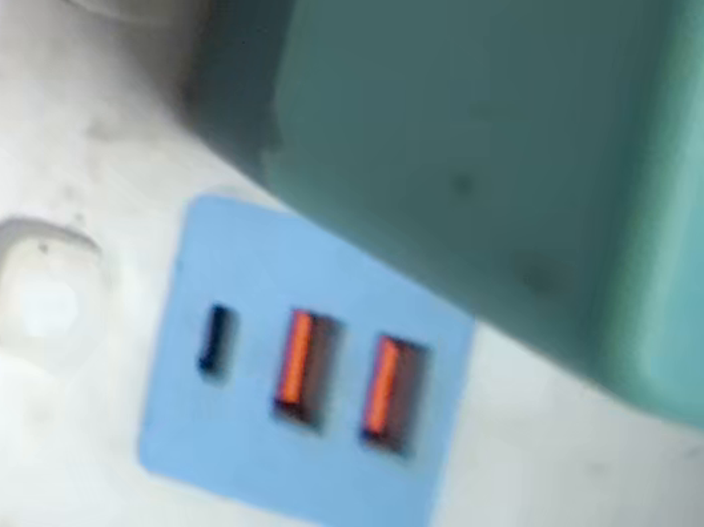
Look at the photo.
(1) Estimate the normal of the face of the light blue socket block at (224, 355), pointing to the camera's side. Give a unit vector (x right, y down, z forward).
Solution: (0.59, 0.37, -0.72)
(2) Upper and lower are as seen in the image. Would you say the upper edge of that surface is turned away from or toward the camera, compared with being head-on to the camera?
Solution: toward
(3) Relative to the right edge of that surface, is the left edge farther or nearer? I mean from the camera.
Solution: nearer
